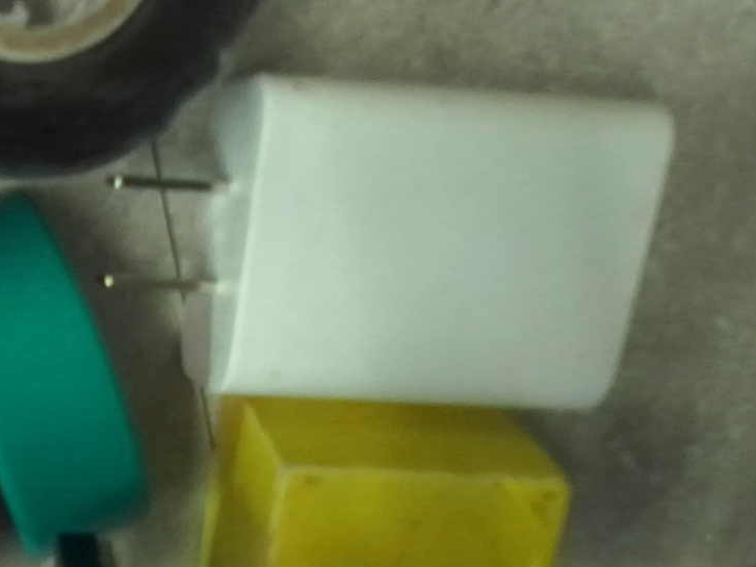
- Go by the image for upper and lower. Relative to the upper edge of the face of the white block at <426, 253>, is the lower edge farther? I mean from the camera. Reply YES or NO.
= YES
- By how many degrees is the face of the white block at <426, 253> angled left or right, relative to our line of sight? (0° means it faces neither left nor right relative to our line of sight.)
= right by 24 degrees
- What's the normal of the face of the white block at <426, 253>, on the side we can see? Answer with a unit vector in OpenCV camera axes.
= (0.38, 0.15, -0.91)
